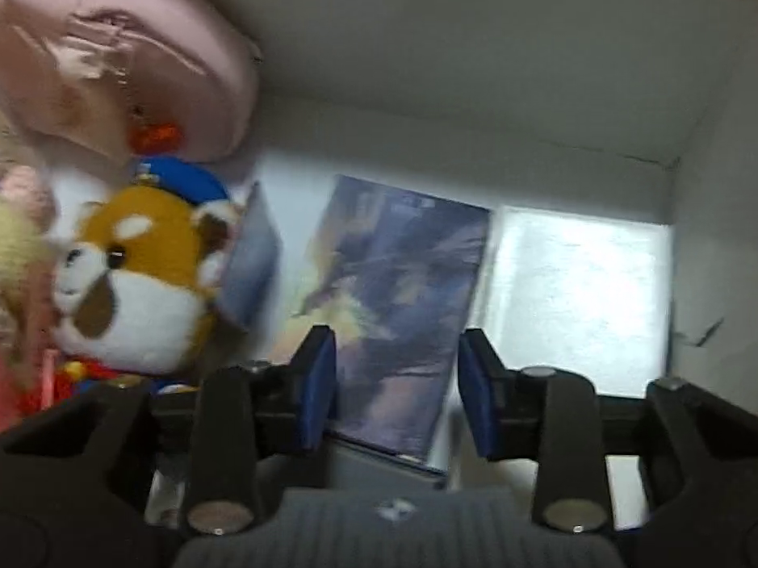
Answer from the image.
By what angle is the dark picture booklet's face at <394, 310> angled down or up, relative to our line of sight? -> Up by 16 deg.
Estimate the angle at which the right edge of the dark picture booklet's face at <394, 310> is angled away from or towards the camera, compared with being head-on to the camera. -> Towards by 7 deg.
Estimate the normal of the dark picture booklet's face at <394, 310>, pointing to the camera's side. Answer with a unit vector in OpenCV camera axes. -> x=-0.13, y=-0.32, z=-0.94
